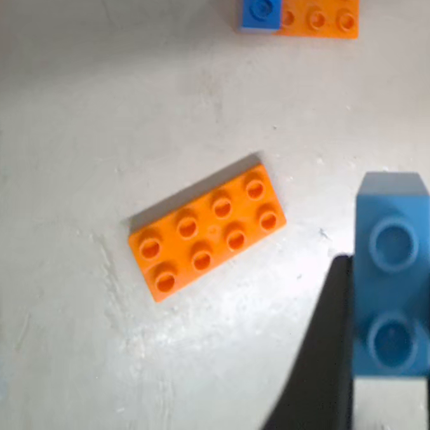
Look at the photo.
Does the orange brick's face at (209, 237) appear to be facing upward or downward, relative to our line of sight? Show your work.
Normal (right, down, forward): (-0.02, 0.21, -0.98)
Result: Down
